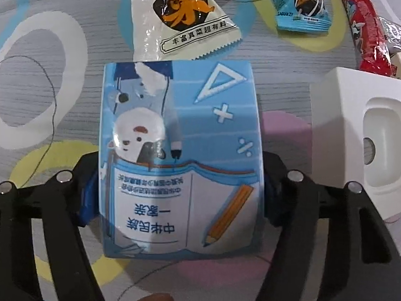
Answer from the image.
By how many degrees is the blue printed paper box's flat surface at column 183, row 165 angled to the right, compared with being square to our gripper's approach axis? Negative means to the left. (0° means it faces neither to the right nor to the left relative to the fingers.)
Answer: 0
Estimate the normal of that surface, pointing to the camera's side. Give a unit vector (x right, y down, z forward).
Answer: [0.10, -0.03, -0.99]
